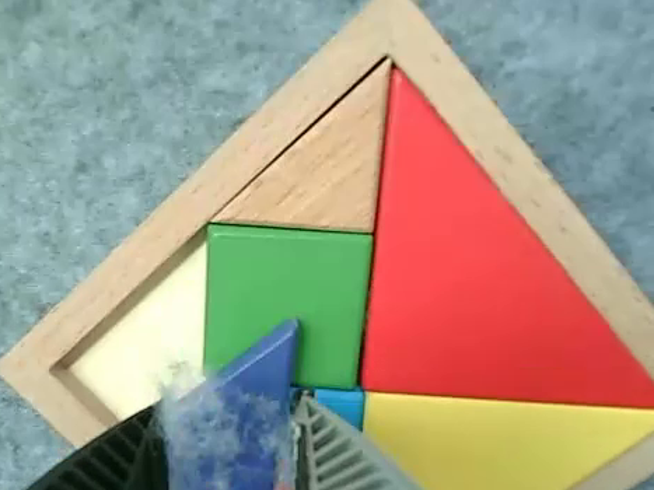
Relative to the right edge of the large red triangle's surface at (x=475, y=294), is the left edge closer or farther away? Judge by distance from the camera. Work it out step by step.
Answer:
Normal (right, down, forward): x=0.10, y=0.16, z=-0.98
Result: Closer
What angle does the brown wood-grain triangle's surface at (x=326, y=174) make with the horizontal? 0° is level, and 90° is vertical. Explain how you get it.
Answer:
Normal (right, down, forward): x=0.08, y=0.15, z=-0.99
Up: x=0.09, y=0.16, z=-0.98
Result: 1 degree
